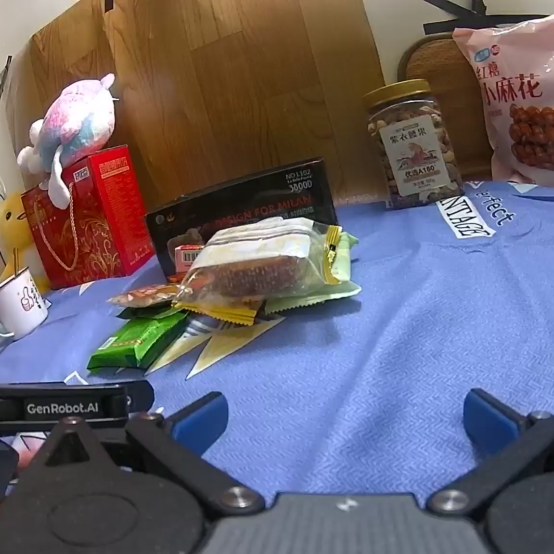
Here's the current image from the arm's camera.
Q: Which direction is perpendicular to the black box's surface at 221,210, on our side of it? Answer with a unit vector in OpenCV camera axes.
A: x=-0.20, y=0.40, z=-0.89
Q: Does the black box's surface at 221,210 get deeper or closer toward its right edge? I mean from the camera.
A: closer
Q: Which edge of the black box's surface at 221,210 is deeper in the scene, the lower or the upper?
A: lower
